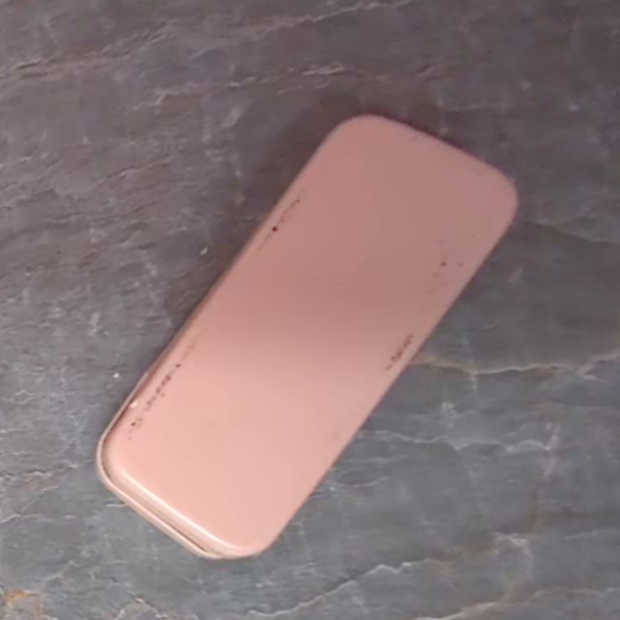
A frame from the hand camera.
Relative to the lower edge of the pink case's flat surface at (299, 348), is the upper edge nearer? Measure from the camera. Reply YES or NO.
NO
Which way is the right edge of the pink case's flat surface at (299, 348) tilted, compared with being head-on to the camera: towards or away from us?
away from us
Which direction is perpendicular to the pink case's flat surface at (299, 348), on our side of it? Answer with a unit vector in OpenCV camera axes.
(0.32, -0.35, -0.88)
